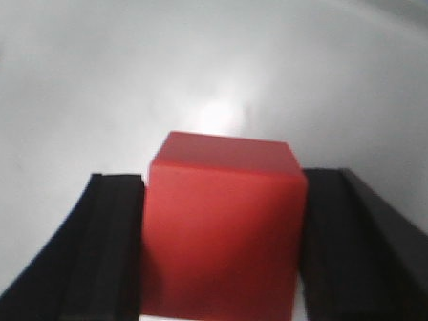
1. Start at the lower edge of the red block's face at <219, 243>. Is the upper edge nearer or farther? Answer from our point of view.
Nearer.
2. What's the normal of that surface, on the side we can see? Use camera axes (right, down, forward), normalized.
(-0.01, 0.25, -0.97)
